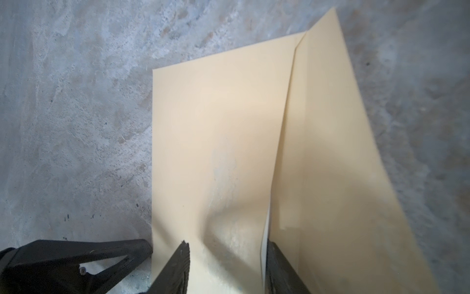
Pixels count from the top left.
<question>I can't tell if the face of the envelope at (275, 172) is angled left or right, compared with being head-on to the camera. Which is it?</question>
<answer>left</answer>
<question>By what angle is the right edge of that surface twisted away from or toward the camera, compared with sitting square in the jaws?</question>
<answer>25° toward the camera</answer>
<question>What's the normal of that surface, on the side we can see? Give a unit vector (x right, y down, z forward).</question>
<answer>(-0.37, -0.05, -0.93)</answer>
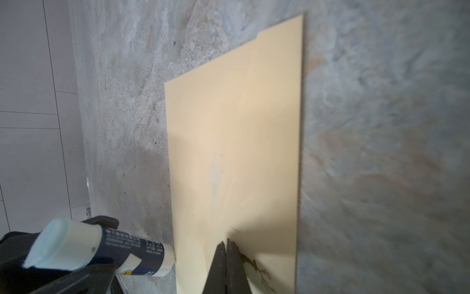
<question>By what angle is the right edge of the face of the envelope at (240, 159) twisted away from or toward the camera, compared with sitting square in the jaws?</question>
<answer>43° toward the camera</answer>
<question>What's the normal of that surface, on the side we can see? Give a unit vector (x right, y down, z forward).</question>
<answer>(-0.64, 0.05, -0.77)</answer>
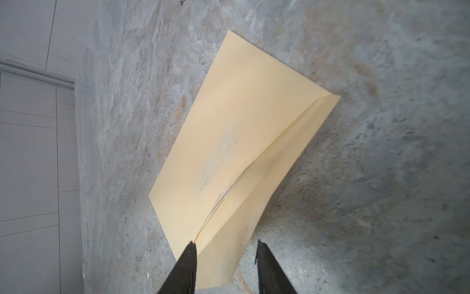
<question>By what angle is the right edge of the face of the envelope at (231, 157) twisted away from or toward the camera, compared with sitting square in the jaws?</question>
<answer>39° toward the camera</answer>
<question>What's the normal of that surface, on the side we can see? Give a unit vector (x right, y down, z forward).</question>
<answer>(-0.59, -0.08, -0.81)</answer>
